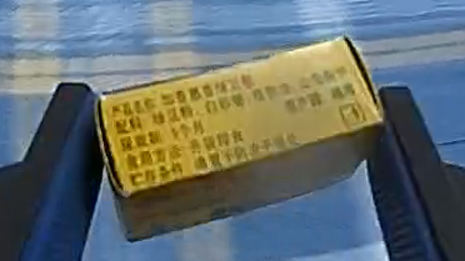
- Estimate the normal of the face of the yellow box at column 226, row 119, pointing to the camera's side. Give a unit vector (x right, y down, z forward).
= (0.08, -0.45, -0.89)
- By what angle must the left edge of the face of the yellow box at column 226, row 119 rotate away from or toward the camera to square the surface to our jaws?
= Turn it 5° away from the camera.
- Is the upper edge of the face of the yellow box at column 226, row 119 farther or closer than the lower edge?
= Farther.
